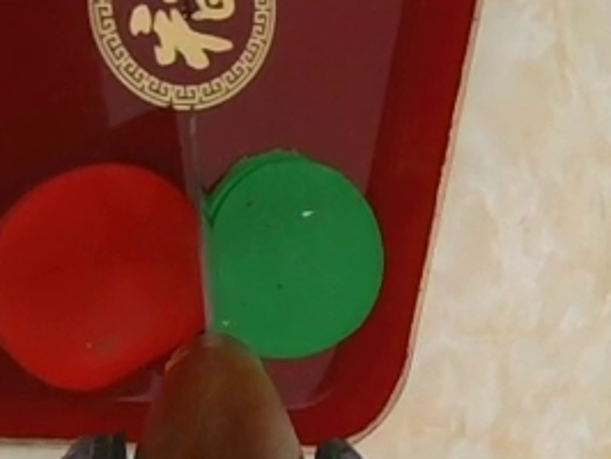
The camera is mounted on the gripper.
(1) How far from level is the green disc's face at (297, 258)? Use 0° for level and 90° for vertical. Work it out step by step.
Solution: Normal (right, down, forward): (0.50, 0.10, -0.86)
Up: (0.51, 0.13, -0.85)
Result: 2°.
